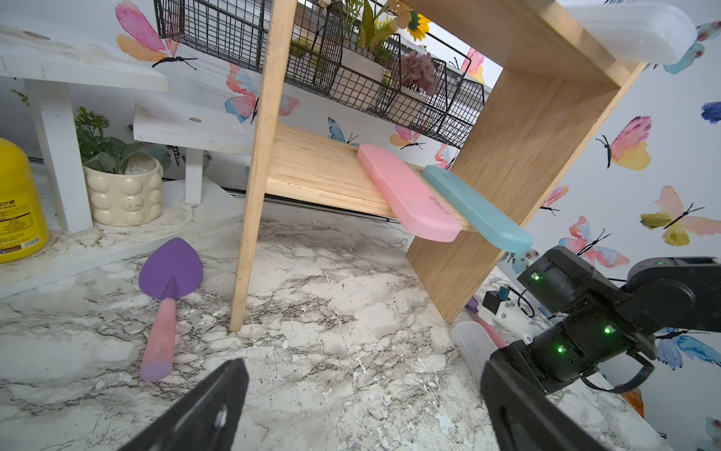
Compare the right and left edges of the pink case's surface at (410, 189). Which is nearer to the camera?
Left
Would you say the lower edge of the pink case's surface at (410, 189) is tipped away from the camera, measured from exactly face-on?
No
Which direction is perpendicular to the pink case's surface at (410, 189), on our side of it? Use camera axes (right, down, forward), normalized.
x=0.30, y=-0.82, z=-0.50
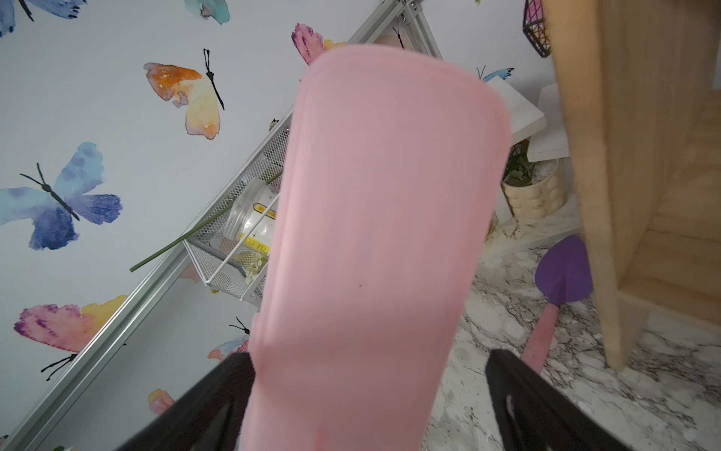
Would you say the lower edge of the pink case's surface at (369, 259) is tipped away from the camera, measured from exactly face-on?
Yes
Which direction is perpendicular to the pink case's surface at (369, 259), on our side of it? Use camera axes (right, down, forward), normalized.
x=0.05, y=0.22, z=-0.97
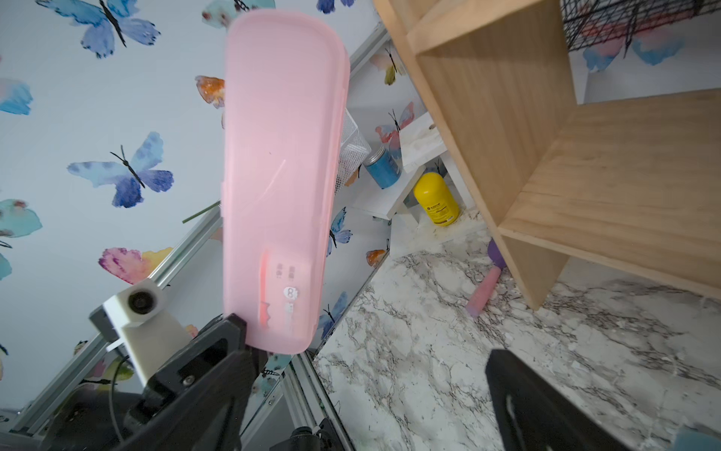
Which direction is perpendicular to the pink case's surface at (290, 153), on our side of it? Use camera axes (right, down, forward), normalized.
x=-0.09, y=0.29, z=-0.95
